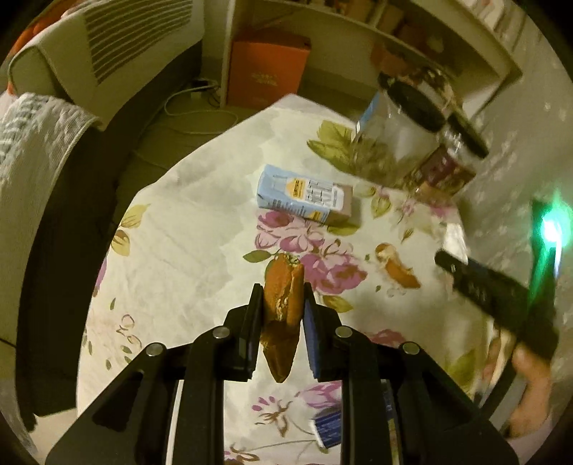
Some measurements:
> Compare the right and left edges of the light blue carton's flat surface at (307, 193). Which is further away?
Right
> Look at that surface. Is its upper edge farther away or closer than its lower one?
Farther away
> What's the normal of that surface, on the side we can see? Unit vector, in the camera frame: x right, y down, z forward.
x=0.12, y=-0.33, z=-0.93
